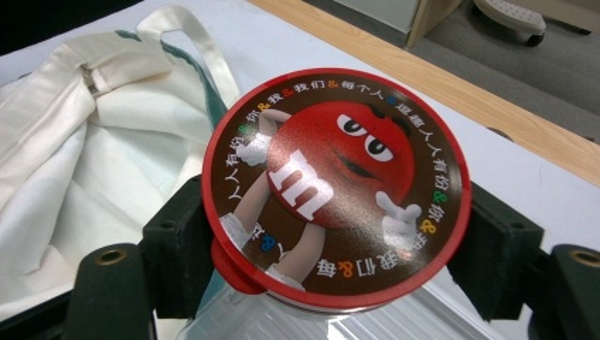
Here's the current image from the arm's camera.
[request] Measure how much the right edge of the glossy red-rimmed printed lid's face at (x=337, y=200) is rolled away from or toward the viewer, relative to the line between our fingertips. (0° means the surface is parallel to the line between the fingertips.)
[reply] away by 1°
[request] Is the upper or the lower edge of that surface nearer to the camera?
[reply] lower
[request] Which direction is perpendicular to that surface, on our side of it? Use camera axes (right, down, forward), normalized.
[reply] x=0.02, y=-0.44, z=-0.90
